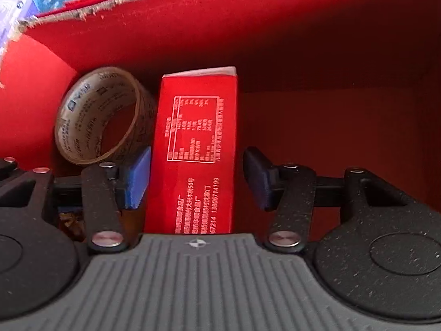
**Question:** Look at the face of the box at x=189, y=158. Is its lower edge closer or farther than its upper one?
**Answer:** Closer.

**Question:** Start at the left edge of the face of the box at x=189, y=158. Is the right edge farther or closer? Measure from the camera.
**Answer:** Closer.

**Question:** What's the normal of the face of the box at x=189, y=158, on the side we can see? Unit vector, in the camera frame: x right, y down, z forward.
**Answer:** x=-0.12, y=-0.17, z=-0.98

